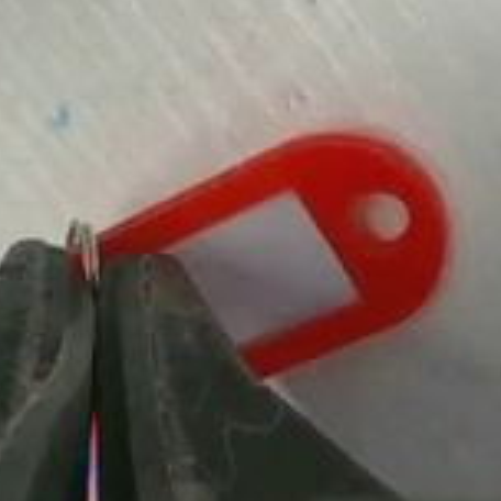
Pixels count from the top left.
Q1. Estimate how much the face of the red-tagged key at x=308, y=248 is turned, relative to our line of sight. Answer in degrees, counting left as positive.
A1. 29

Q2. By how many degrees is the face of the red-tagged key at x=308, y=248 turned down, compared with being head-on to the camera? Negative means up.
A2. 24

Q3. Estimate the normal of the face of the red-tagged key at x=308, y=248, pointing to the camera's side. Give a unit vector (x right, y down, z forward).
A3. x=-0.48, y=0.36, z=-0.80

